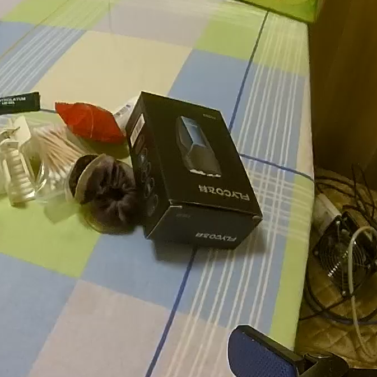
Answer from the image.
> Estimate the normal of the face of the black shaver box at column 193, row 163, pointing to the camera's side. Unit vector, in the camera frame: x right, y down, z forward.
[0.41, -0.67, -0.62]
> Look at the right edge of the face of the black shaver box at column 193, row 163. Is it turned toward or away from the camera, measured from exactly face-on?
away
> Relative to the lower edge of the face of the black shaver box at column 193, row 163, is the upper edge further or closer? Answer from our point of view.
further
